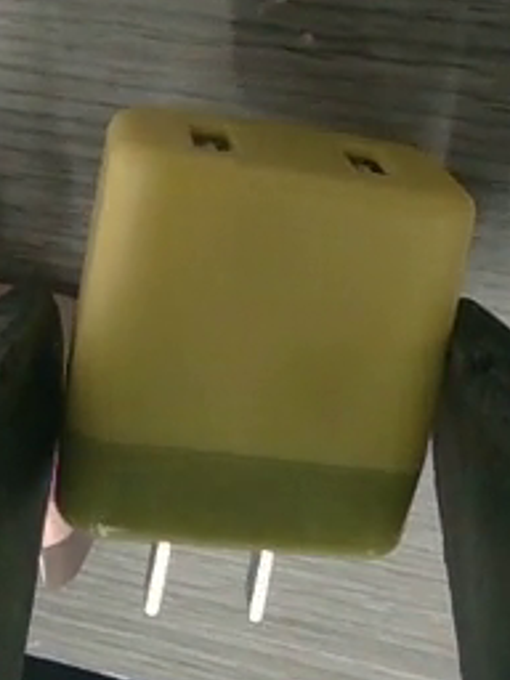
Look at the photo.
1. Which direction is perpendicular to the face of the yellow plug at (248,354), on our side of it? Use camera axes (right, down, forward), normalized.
[0.07, 0.37, -0.92]
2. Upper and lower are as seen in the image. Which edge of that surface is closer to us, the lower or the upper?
The upper edge.
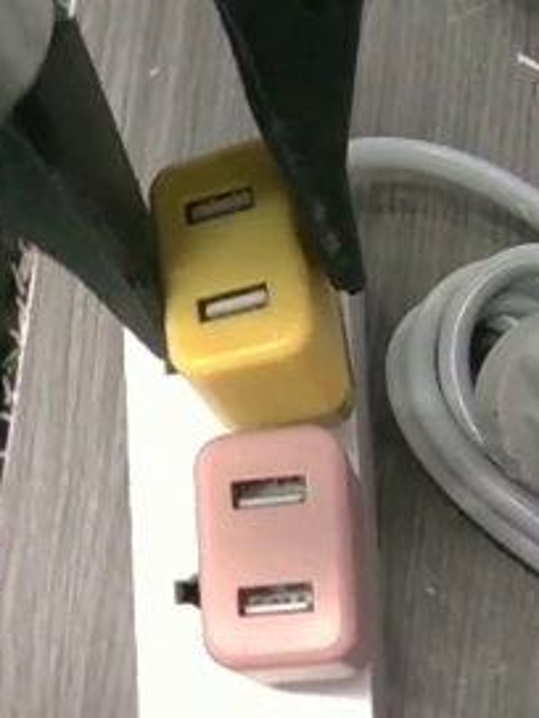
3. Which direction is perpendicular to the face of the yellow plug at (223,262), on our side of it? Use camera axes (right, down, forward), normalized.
[-0.18, -0.22, -0.96]
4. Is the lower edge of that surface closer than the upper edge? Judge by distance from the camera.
Yes.
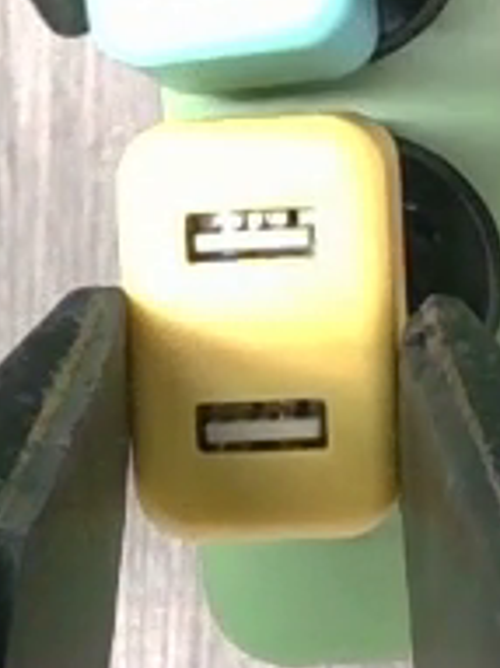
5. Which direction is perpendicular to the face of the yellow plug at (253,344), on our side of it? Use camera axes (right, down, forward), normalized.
[-0.08, 0.08, -0.99]
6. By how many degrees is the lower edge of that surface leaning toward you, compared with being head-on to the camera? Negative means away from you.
-5
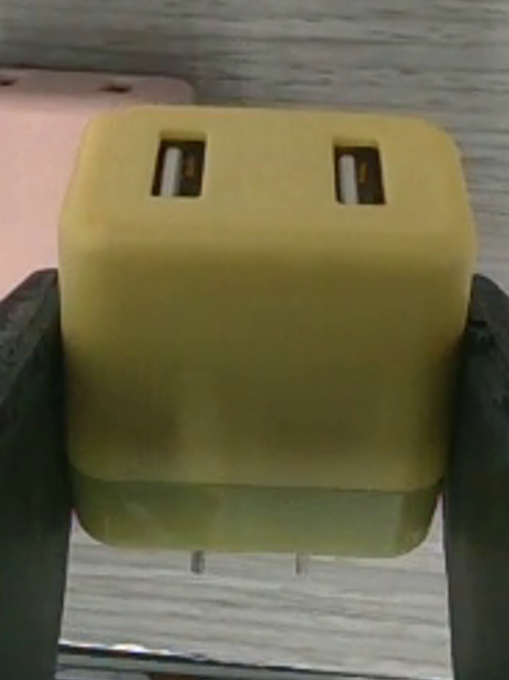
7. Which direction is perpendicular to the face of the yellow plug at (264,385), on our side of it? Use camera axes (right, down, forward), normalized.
[-0.04, 0.54, -0.84]
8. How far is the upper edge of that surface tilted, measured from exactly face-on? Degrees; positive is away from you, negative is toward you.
-35
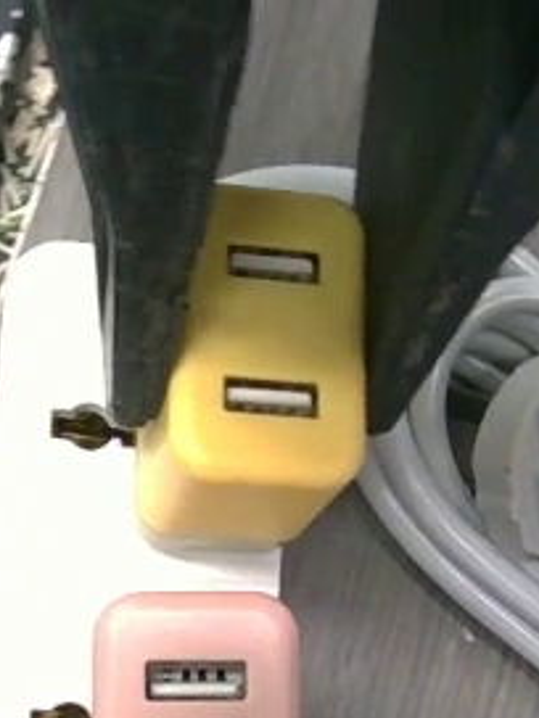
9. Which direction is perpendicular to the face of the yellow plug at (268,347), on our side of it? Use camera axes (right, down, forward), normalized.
[0.22, -0.35, -0.91]
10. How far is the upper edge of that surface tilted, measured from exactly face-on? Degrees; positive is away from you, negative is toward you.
22
